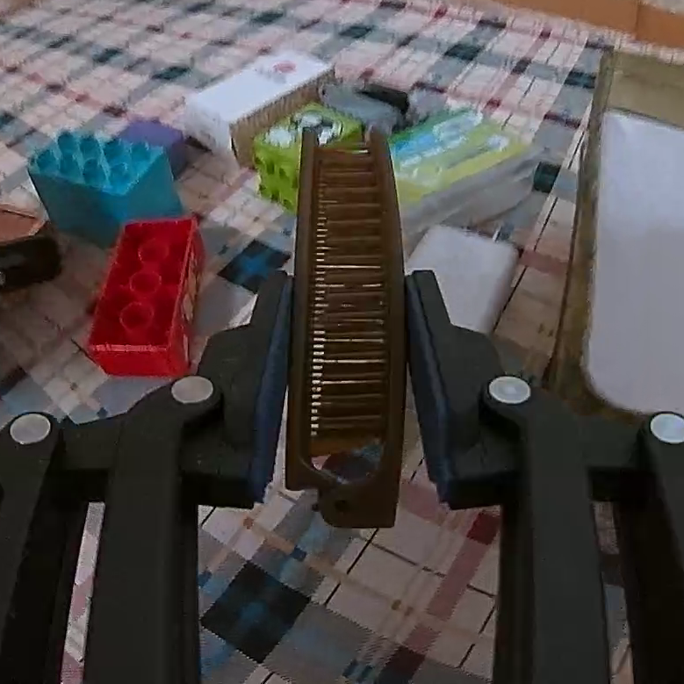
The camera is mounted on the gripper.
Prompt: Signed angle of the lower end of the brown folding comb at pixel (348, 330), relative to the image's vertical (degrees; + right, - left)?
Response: 0

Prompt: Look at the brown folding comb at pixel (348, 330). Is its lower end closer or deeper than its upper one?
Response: Closer.

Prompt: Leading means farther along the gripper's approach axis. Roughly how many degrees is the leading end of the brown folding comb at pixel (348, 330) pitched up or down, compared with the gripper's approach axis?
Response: 38° up.

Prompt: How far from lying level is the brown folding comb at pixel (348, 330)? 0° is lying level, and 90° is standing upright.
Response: 16°.

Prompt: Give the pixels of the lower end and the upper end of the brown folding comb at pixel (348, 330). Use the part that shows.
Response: (349, 527) and (348, 130)

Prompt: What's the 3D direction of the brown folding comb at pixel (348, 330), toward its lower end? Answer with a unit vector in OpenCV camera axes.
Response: (0.00, 0.96, -0.29)

